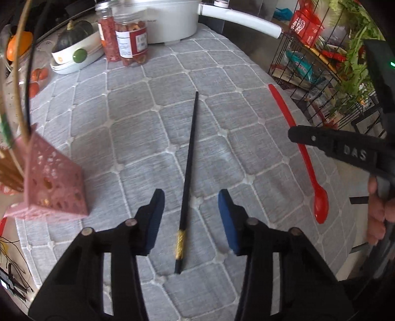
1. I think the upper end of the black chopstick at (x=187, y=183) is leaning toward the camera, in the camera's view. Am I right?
no
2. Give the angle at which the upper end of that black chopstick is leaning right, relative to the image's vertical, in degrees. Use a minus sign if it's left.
6
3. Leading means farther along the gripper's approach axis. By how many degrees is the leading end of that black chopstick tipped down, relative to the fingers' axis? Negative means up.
-50
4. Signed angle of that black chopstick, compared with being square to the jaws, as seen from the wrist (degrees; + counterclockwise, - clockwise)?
-7
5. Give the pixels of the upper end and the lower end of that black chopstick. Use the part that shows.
(x=197, y=91) and (x=177, y=273)
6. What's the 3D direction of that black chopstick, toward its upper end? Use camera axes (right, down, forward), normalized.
[0.08, -0.92, 0.39]
